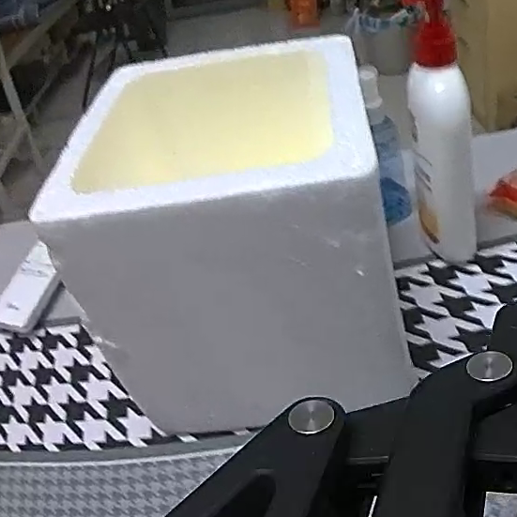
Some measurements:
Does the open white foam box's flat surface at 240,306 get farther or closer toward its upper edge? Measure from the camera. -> closer
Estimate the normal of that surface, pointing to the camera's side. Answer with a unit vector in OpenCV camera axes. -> (-0.03, 0.64, -0.77)
